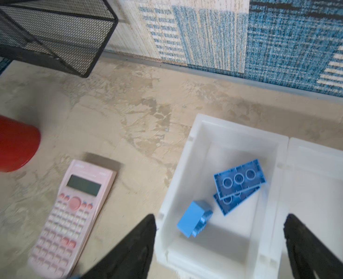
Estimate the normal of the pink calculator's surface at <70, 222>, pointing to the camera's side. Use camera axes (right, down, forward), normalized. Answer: [-0.37, -0.29, -0.88]
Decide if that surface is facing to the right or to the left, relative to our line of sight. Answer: To the left.
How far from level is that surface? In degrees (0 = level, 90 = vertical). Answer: 4°.
